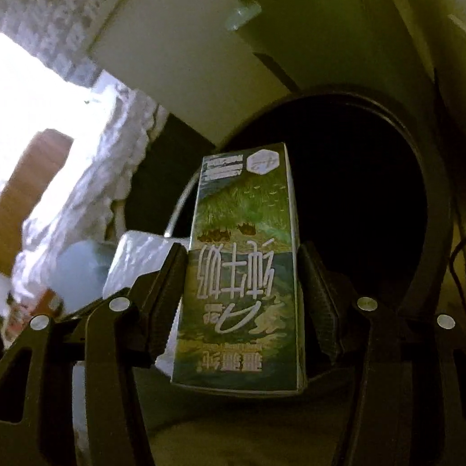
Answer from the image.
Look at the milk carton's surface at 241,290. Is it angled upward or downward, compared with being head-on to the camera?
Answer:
upward
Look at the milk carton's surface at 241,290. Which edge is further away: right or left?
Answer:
the left edge
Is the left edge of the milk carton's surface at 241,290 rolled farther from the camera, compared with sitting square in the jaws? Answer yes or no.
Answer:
yes
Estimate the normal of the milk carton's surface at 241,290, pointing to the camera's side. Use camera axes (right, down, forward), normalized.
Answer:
[-0.29, -0.47, -0.83]
